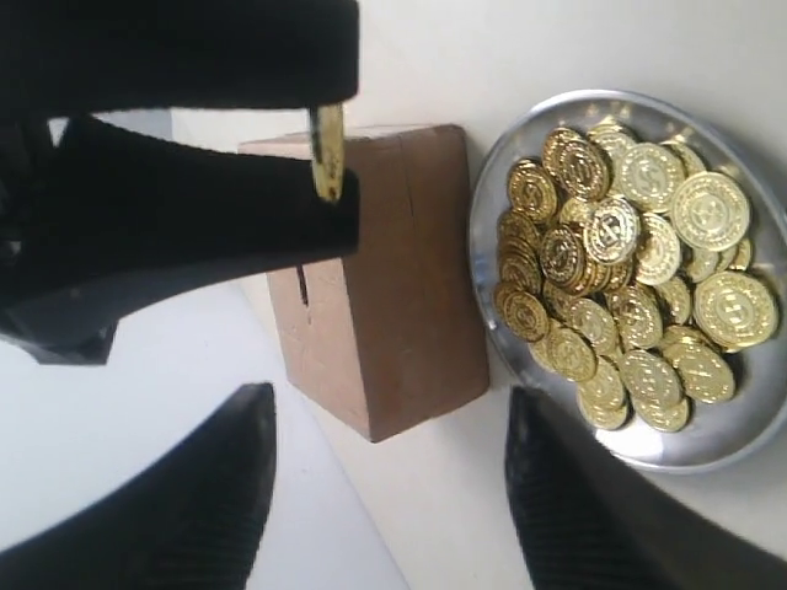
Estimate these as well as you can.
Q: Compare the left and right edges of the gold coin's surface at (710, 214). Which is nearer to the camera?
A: the right edge
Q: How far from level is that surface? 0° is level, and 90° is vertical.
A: 3°
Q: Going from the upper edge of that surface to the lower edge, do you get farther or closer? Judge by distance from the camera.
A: farther
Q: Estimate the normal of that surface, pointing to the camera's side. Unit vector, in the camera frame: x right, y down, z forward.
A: [-0.84, 0.23, -0.50]
